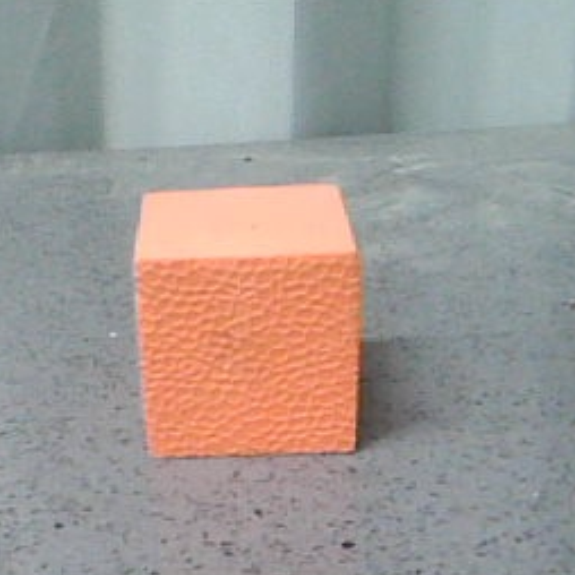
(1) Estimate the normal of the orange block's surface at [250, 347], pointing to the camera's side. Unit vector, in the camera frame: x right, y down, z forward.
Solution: (0.02, 0.41, -0.91)
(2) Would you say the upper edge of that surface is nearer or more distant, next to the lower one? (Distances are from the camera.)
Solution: Nearer
